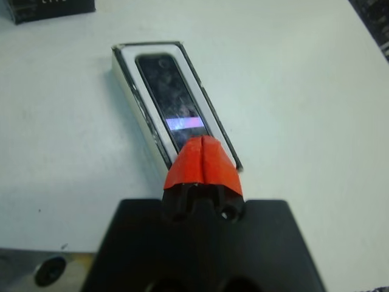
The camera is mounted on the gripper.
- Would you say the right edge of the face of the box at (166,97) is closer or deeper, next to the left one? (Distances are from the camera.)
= Deeper
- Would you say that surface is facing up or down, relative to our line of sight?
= Up
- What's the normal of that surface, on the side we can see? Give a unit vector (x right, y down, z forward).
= [0.37, -0.33, -0.87]
